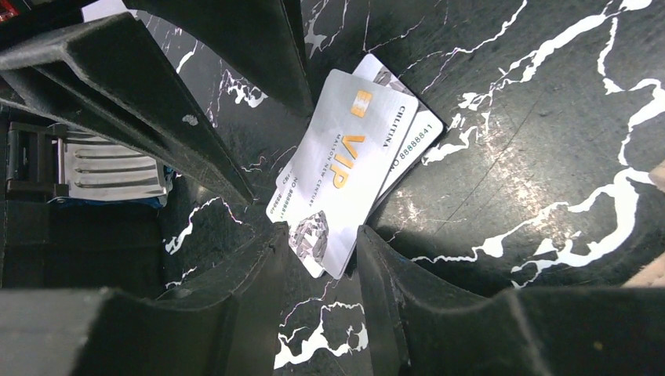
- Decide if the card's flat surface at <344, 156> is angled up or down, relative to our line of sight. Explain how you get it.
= Normal (right, down, forward): [-0.66, -0.08, -0.75]
Result: Up
